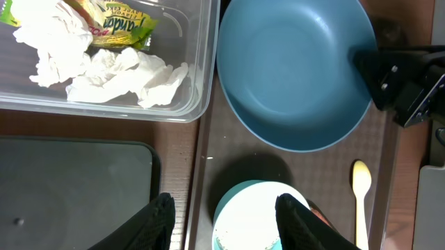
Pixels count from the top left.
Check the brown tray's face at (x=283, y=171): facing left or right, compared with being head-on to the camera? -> Right
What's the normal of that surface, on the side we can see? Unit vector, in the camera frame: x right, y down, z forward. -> (0.26, 0.04, -0.97)
